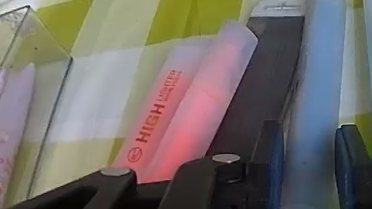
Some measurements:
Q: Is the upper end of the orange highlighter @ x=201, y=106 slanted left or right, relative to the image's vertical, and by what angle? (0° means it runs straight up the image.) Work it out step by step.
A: Ends: upper x=244, y=25; lower x=158, y=188
Result: 28 deg right
